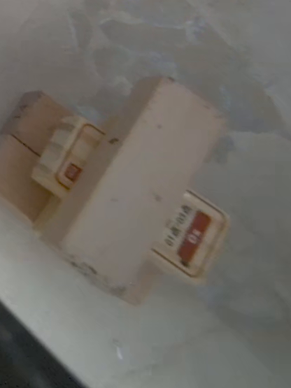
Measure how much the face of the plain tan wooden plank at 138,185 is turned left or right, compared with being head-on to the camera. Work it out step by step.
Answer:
Normal (right, down, forward): [0.54, 0.01, -0.84]
Result: 32° right
